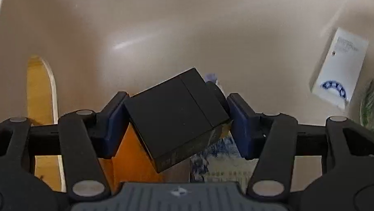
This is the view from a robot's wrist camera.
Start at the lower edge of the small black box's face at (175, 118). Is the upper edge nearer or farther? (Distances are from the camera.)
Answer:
farther
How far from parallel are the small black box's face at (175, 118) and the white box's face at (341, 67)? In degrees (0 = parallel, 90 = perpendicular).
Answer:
8 deg
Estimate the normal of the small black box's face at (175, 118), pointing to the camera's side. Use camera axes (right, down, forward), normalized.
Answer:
[0.02, -0.44, -0.90]
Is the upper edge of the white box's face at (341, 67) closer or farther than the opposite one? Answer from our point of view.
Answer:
farther
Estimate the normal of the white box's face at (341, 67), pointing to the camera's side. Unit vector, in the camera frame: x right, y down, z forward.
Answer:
[-0.07, -0.34, -0.94]
